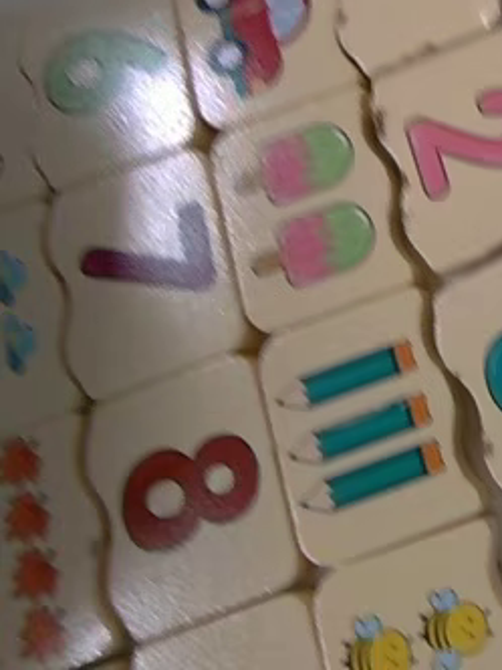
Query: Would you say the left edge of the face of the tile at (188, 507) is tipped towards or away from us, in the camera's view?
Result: away
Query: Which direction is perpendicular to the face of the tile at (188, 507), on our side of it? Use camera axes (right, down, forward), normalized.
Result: x=-0.48, y=-0.05, z=-0.87
